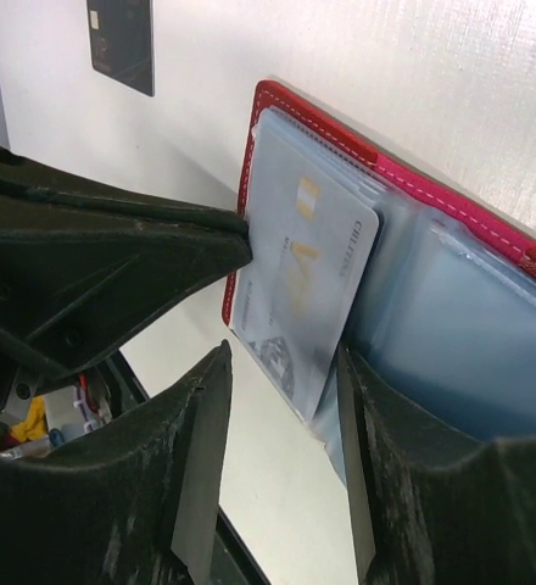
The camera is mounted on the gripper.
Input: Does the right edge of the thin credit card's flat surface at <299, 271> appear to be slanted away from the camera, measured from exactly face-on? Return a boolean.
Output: False
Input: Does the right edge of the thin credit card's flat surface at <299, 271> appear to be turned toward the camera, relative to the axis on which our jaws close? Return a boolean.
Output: True
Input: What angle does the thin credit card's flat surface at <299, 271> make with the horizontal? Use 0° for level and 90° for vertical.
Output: 2 degrees.
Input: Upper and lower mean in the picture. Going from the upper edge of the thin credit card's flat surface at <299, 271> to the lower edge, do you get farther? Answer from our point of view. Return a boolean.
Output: True
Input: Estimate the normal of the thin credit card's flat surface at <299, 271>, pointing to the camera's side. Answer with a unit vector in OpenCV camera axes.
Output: x=-0.84, y=0.20, z=-0.51
